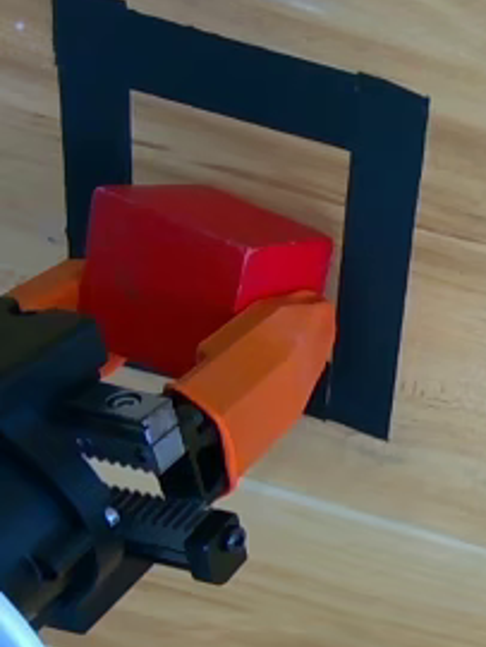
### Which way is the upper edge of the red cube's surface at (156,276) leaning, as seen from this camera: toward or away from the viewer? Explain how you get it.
Normal (right, down, forward): [-0.56, 0.23, -0.80]
Result: toward

